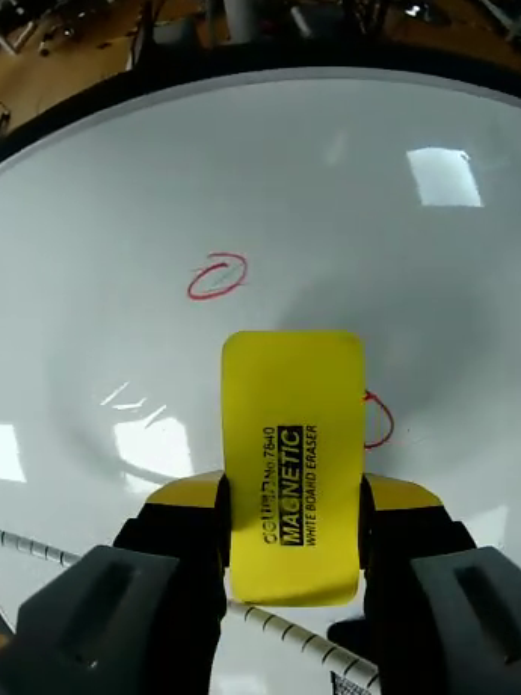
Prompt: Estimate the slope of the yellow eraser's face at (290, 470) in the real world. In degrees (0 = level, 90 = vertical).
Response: 9 degrees

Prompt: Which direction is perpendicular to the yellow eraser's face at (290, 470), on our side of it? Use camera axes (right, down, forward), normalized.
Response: (-0.11, -0.16, -0.98)

